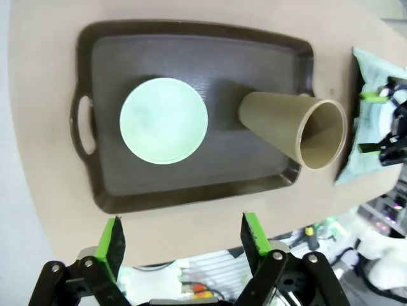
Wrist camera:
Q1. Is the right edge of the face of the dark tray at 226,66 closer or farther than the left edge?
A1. farther

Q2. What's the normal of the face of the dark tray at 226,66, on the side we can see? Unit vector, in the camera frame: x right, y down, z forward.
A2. [0.31, 0.33, -0.89]

